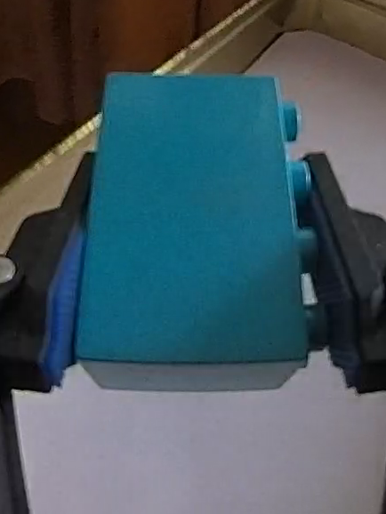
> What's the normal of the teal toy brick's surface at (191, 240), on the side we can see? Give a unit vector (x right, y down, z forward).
(-0.01, -0.41, -0.91)
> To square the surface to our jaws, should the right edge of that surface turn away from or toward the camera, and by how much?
Turn it away from the camera by 1 degree.
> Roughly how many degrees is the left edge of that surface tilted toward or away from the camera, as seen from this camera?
Away by 1 degree.
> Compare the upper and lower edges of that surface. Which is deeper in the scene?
Upper.
